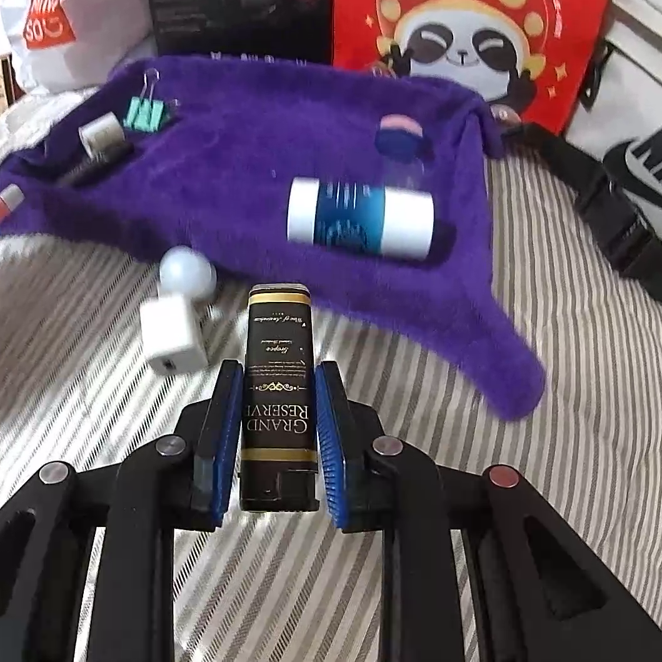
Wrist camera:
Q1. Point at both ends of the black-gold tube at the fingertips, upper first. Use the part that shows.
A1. x=281, y=284 and x=277, y=511

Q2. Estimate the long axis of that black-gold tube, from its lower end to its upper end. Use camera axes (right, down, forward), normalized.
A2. (-0.05, -0.90, 0.44)

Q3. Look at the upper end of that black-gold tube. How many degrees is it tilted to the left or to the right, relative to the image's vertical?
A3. 1 degree right

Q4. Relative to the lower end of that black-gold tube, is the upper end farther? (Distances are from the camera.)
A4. yes

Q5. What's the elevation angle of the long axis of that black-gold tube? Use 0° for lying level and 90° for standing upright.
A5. 3 degrees

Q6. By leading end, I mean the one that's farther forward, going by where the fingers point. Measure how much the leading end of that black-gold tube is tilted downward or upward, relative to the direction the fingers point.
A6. 40 degrees up

